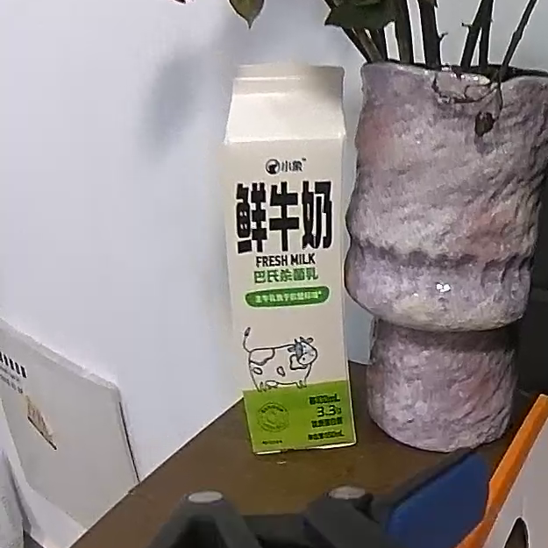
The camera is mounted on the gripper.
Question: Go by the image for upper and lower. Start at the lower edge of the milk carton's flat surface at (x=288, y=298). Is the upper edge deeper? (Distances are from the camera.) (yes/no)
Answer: no

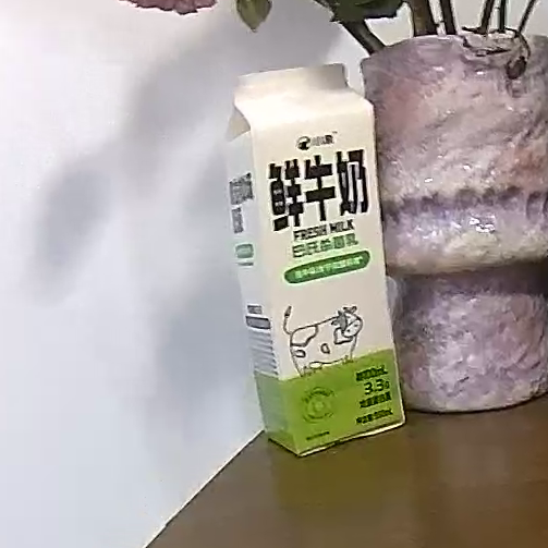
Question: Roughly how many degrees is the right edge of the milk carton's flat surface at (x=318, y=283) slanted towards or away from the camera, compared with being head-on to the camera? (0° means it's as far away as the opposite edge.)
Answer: away from the camera by 18°

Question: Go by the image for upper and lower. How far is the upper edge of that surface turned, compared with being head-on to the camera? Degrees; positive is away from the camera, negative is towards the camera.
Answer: -2

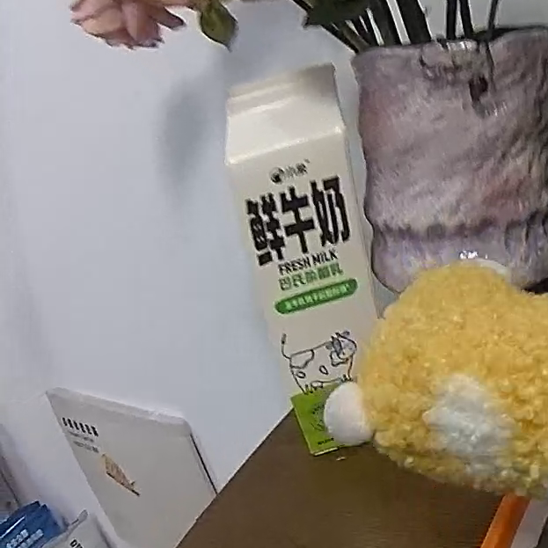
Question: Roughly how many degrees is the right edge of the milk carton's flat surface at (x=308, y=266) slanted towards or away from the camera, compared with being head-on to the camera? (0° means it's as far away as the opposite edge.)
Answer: 0°

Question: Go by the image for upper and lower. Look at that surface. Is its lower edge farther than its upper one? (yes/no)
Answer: yes

